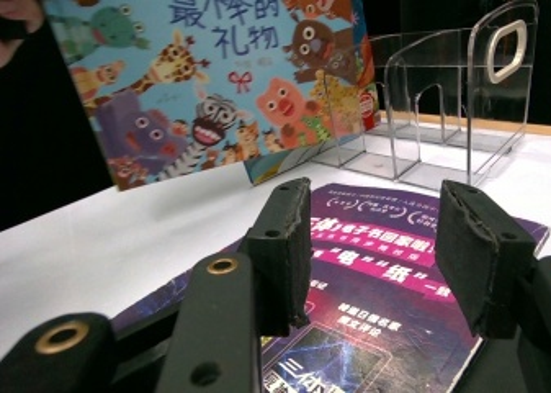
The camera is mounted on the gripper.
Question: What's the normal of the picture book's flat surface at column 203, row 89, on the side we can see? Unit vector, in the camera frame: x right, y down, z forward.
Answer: (0.31, 0.24, -0.92)

